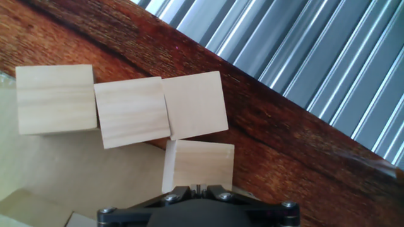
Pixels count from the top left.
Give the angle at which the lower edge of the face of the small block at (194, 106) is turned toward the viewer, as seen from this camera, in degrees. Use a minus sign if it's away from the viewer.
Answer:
0
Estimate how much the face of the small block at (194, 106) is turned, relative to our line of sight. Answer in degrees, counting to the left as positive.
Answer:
-12
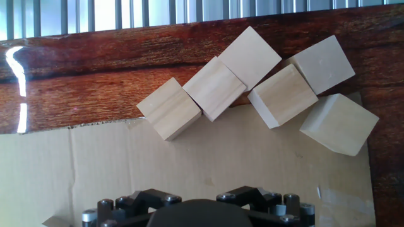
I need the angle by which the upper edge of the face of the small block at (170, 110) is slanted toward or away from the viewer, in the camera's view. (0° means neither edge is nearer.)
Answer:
7 degrees away from the viewer
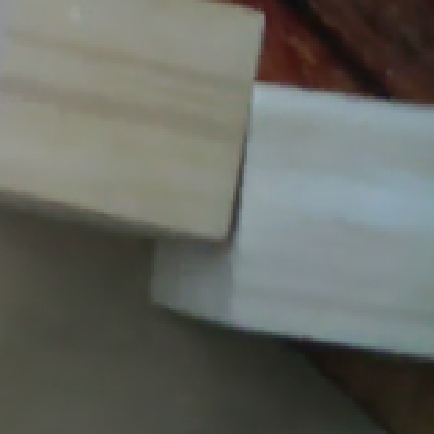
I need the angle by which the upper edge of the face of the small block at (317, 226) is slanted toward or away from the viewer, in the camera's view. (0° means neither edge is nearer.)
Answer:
3 degrees toward the viewer
